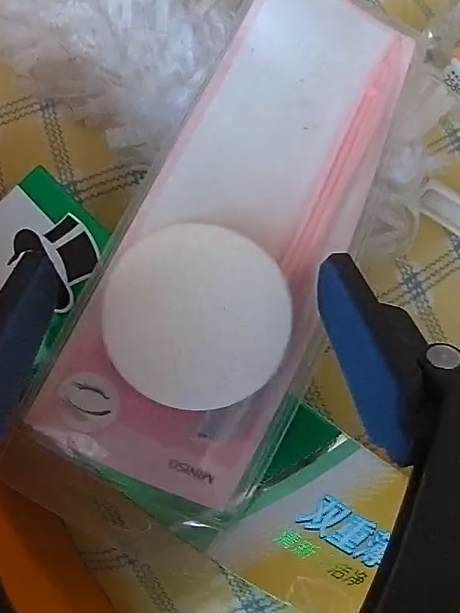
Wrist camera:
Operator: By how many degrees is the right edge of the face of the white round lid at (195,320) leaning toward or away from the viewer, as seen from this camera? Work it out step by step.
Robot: Normal (right, down, forward): [0.10, -0.01, -1.00]
Result: 2 degrees away
